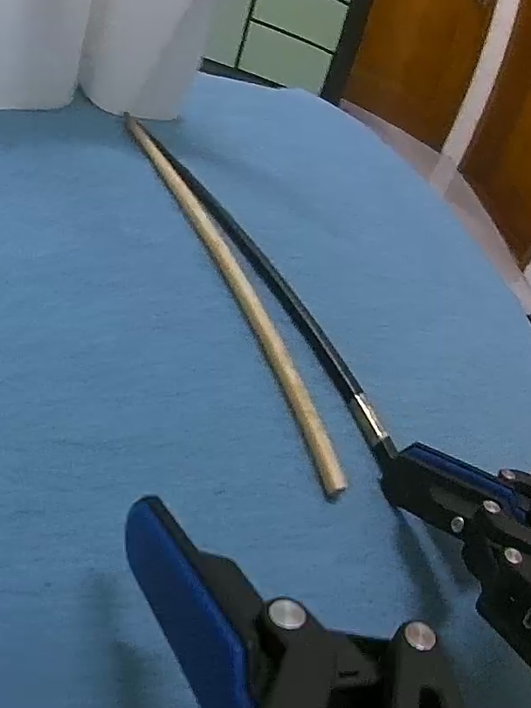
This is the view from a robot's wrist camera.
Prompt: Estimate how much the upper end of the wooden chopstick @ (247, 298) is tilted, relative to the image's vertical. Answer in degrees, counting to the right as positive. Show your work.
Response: Ends: upper (125, 116); lower (338, 496)
Result: -29

